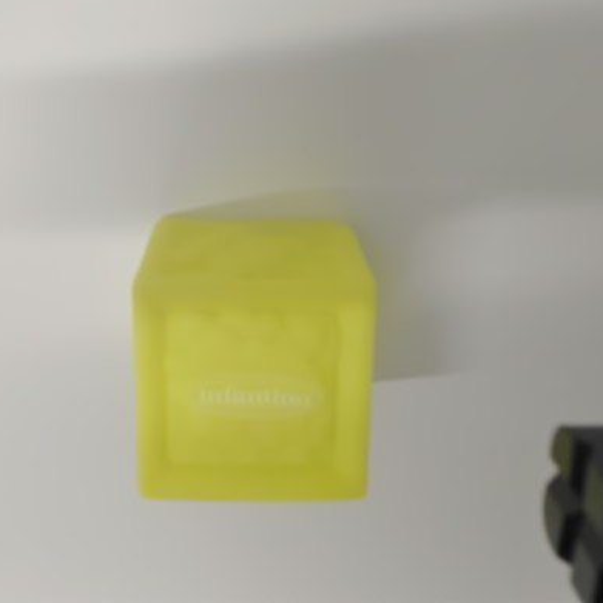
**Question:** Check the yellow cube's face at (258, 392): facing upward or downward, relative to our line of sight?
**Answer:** downward

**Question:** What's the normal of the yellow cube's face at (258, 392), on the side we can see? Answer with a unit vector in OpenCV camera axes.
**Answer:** x=0.04, y=0.32, z=-0.94

